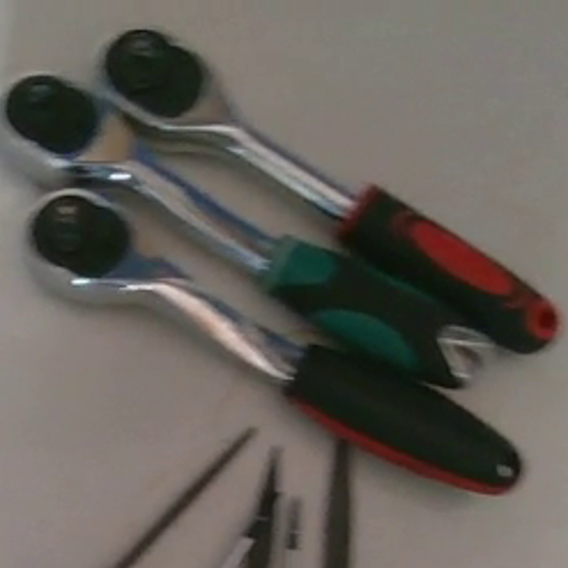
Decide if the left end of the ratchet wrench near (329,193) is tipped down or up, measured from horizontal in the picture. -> up
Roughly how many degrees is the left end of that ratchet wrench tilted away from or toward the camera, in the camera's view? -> away from the camera by 7 degrees
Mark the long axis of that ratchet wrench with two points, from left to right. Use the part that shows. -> (104,52) and (553,336)
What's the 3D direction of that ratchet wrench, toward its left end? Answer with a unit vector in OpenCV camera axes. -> x=-0.84, y=-0.54, z=0.10
